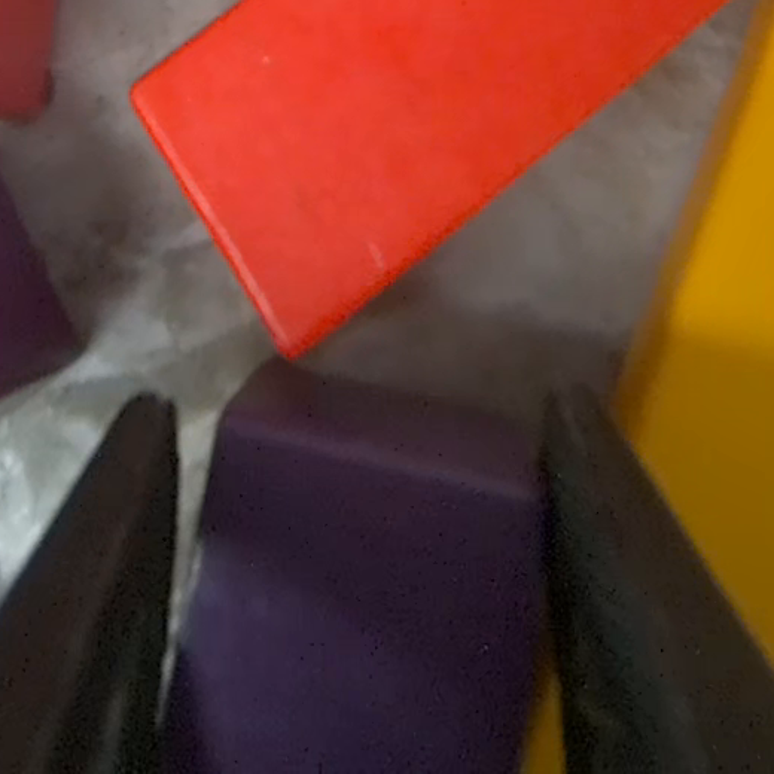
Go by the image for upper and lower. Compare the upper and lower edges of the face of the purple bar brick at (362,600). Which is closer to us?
upper

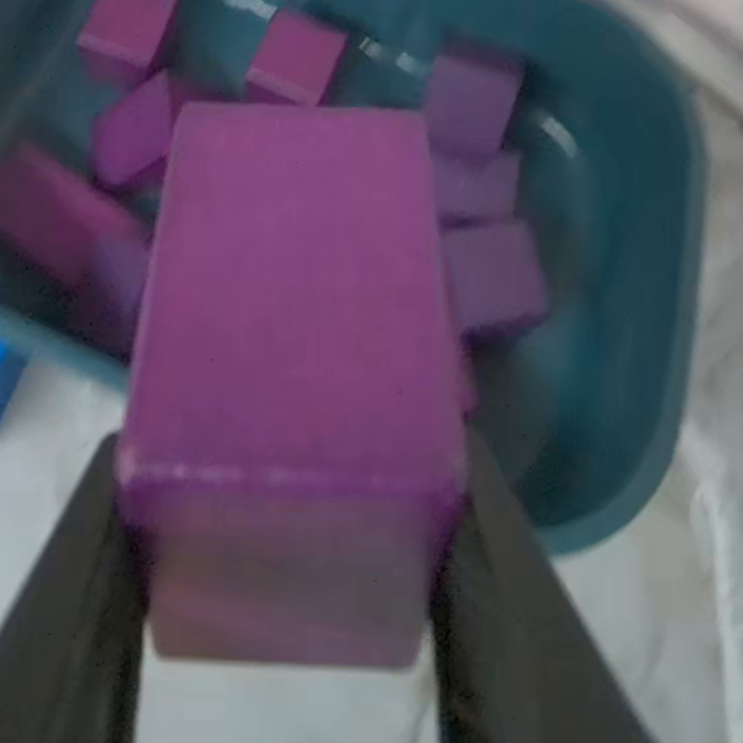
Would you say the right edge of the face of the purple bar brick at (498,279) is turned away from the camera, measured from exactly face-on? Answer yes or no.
yes

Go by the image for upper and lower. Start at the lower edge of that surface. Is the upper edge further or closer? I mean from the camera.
further

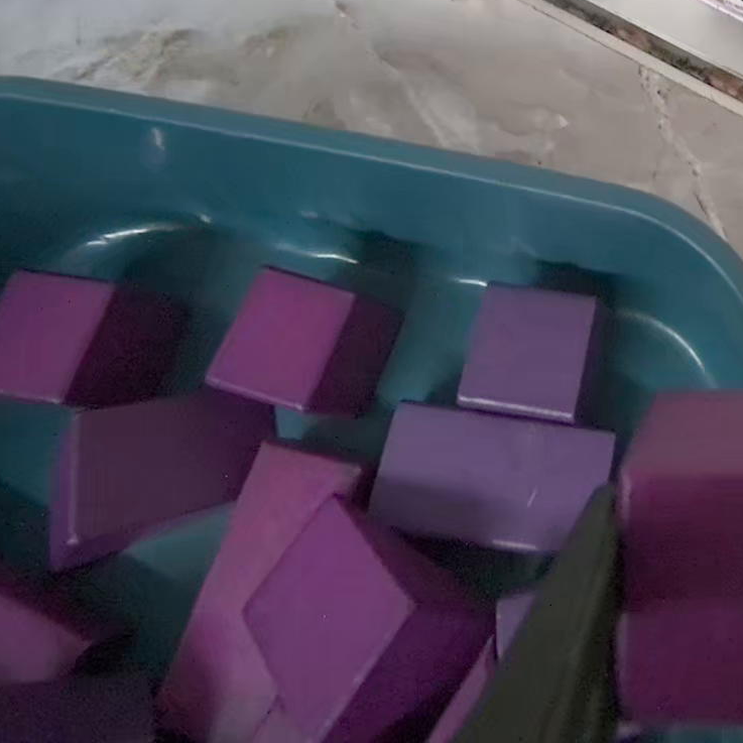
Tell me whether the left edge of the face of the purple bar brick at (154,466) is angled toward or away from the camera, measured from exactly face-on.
toward

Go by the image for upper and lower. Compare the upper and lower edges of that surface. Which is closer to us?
lower

